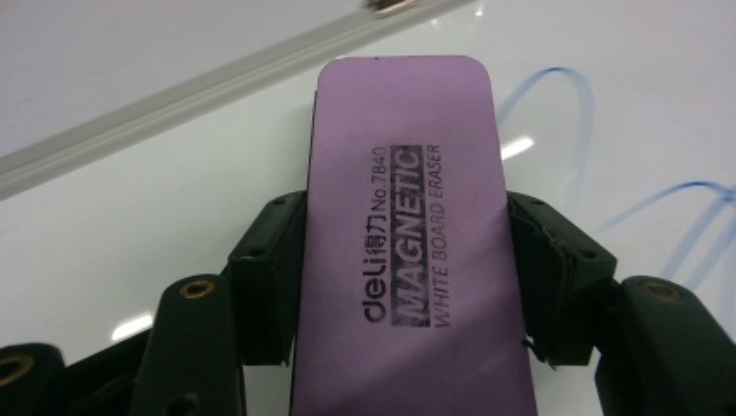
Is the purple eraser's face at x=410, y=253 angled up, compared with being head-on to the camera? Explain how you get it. Normal (right, down, forward): [-0.03, -0.33, -0.94]
Result: Yes.
